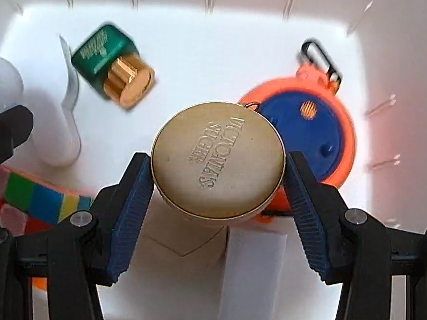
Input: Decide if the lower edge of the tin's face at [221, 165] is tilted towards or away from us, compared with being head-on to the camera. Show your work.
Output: Normal (right, down, forward): x=-0.02, y=-0.34, z=-0.94
Result: Towards us.
